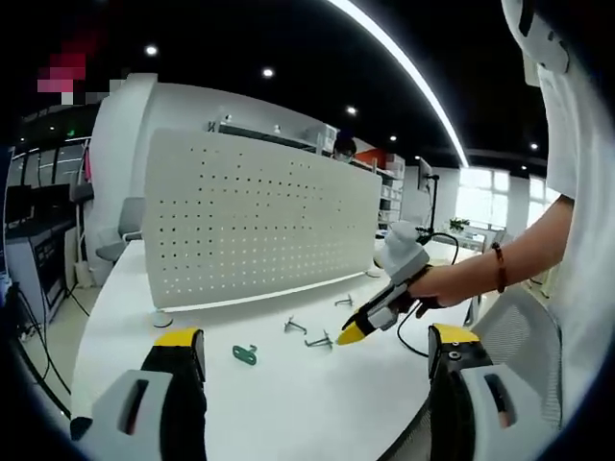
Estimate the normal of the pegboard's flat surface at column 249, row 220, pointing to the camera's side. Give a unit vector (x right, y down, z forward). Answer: x=0.61, y=0.18, z=-0.77
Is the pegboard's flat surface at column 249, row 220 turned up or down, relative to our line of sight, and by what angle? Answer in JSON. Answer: {"direction": "down", "degrees": 9}
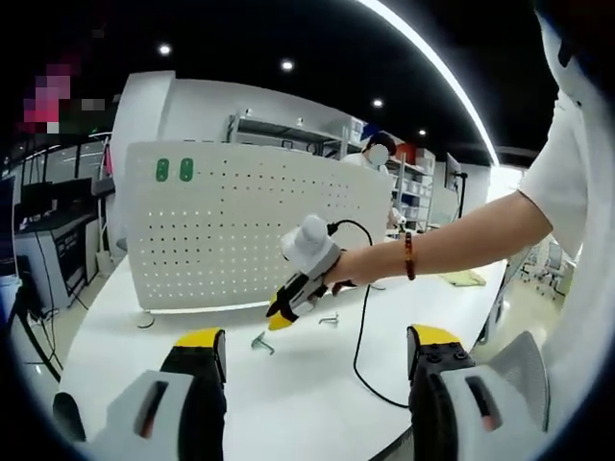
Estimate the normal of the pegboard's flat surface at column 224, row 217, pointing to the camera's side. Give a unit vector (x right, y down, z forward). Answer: x=0.48, y=0.23, z=-0.85
